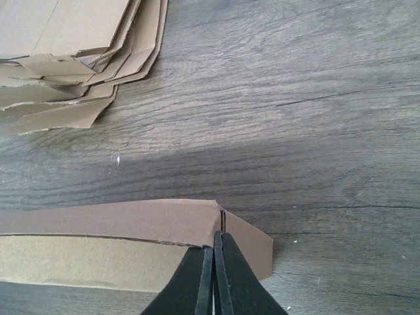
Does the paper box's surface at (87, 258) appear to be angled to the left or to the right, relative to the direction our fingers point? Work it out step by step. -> Normal (right, down, forward): [-0.30, -0.11, -0.95]
Fingers: [0.01, -0.42, 0.91]
Result: left
